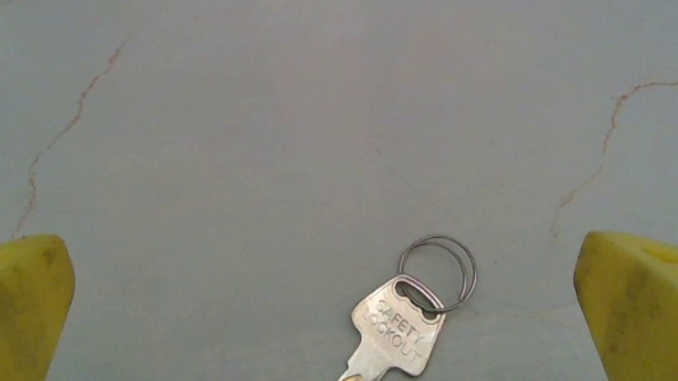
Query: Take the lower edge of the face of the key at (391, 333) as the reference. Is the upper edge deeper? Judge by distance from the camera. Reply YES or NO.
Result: YES
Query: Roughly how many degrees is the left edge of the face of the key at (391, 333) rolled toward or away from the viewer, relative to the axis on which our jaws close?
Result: Away from the viewer by 4 degrees
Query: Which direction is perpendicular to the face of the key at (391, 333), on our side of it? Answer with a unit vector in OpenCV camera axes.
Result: [-0.06, -0.42, -0.91]
